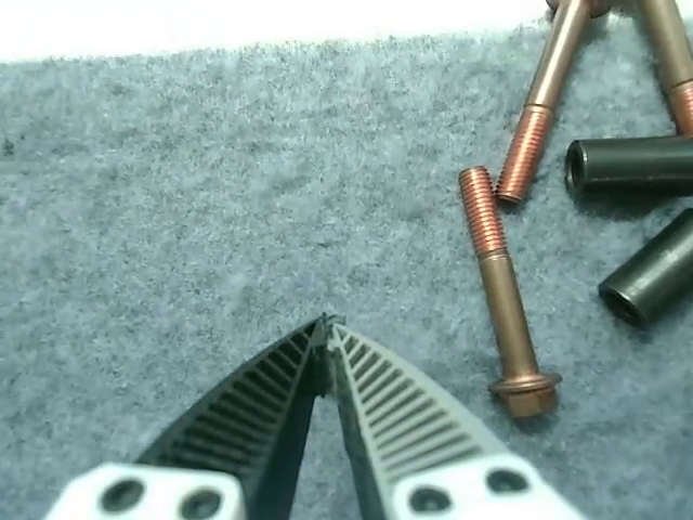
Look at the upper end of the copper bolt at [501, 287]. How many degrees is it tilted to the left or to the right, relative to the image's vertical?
13° left.
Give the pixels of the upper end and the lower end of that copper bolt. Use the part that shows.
[473, 167] and [531, 416]
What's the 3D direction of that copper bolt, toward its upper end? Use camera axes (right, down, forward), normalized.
[-0.16, -0.97, 0.20]
